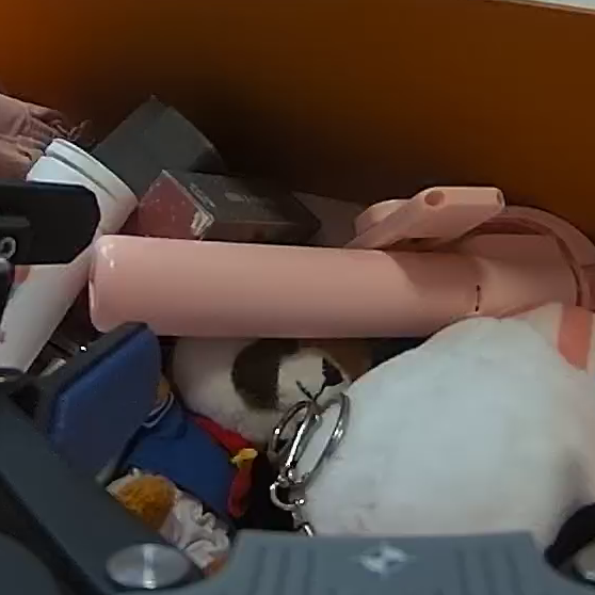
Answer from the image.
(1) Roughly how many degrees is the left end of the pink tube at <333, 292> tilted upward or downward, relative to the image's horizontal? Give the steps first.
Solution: Ends: left <91, 288>; right <577, 287>
Result: 0 degrees
